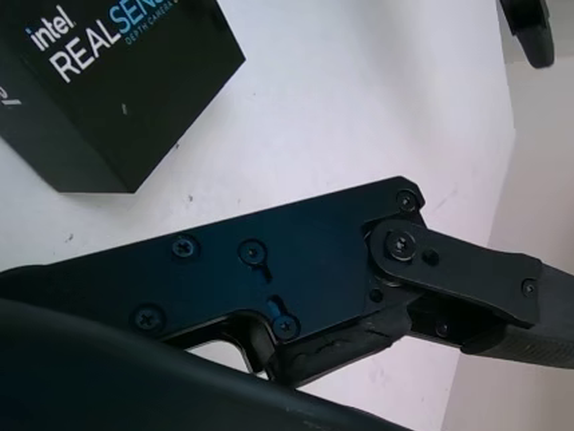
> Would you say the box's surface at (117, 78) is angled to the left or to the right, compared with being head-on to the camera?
right
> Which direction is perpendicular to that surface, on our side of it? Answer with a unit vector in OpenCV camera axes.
[0.76, 0.03, -0.65]
